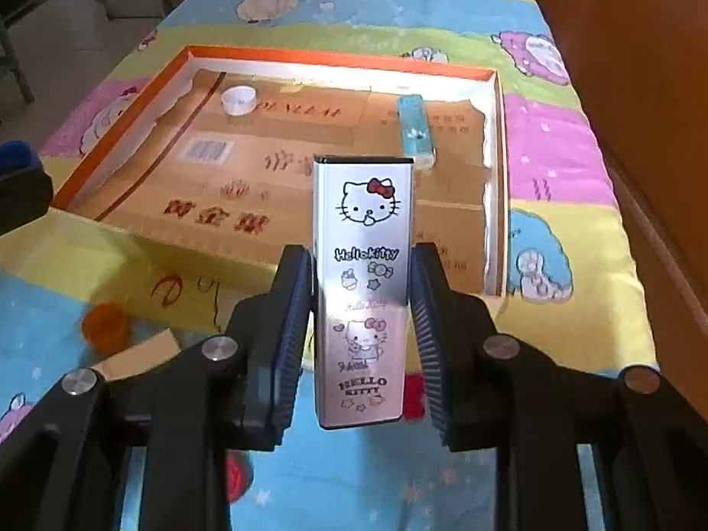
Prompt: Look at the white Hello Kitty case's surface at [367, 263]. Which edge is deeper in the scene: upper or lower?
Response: the lower edge

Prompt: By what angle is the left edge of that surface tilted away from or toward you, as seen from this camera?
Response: 11° toward me

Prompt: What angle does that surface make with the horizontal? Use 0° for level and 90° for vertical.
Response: 46°

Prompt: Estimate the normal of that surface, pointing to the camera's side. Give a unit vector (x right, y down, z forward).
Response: (0.16, 0.18, -0.97)

